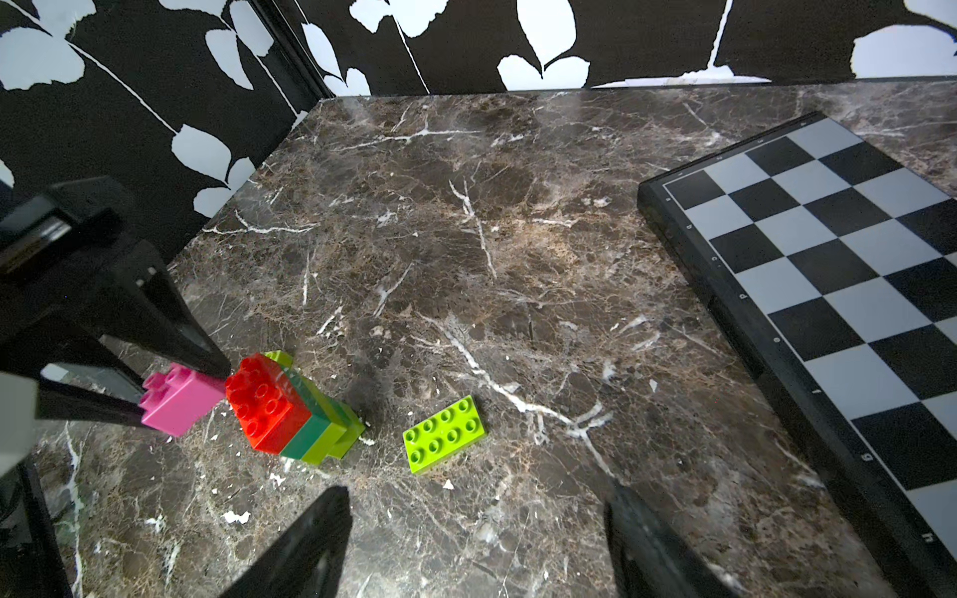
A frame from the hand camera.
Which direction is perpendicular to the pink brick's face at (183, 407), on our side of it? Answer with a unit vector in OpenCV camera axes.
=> [0.56, 0.41, -0.72]
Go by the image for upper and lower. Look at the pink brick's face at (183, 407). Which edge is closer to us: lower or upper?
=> upper
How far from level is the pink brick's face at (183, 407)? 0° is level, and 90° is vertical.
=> 80 degrees
